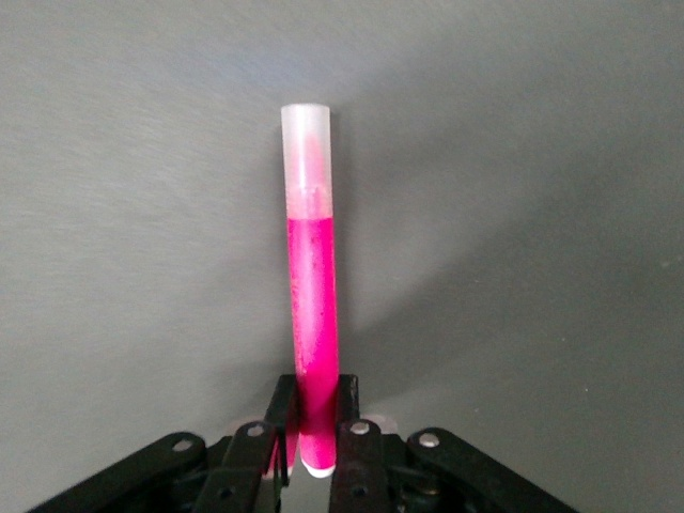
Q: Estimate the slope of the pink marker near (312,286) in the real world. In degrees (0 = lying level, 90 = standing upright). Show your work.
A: Ends: upper (305,105); lower (319,477)
Axis, lower to upper (right, down, forward): x=-0.02, y=-0.98, z=-0.19
Up: x=0.05, y=0.24, z=-0.97
Result: 3°
